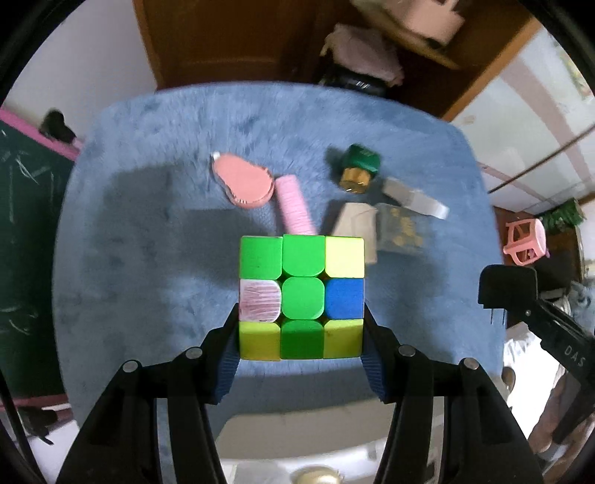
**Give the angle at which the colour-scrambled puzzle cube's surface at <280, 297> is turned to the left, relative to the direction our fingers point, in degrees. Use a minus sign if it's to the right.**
-6

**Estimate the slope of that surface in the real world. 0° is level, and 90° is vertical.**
6°

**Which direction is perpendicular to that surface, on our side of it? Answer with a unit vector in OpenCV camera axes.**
x=0.10, y=-0.14, z=-0.99

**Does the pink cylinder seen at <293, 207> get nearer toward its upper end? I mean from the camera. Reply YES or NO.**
NO

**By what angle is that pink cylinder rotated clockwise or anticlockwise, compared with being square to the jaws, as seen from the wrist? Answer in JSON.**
{"direction": "anticlockwise", "degrees": 18}

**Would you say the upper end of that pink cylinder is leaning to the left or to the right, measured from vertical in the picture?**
left

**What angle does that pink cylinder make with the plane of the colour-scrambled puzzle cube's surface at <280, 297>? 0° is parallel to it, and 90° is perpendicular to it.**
5°

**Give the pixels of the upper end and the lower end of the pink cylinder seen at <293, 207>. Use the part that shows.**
<283, 175> and <303, 239>

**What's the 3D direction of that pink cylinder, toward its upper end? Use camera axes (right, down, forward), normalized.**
x=-0.28, y=-0.94, z=0.19

